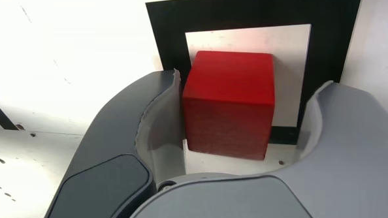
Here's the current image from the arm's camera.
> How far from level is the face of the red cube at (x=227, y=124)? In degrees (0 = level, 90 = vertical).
6 deg.
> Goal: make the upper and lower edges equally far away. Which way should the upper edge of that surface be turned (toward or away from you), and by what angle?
Turn it 41 deg away from me.
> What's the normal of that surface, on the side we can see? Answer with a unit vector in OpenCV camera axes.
[-0.20, 0.60, -0.77]
